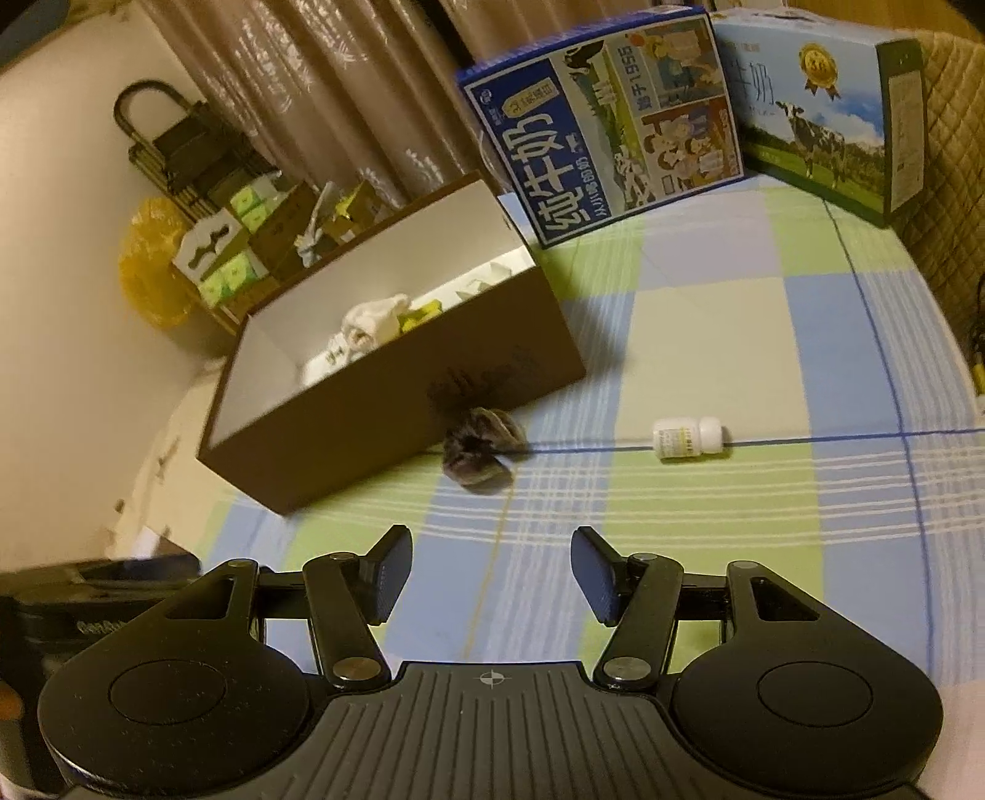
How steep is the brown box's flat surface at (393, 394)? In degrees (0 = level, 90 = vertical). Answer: 89 degrees.
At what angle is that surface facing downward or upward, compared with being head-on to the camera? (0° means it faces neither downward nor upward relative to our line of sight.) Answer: 43 degrees down.
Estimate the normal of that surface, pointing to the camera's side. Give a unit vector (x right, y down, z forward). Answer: [0.19, 0.69, -0.70]
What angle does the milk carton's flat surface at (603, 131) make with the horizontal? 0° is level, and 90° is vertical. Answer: 89 degrees.
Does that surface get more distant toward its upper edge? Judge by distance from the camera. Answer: Nope.
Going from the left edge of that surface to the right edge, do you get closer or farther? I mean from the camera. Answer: Farther.
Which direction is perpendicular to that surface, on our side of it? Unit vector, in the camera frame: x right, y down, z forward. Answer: [0.10, 0.73, -0.67]
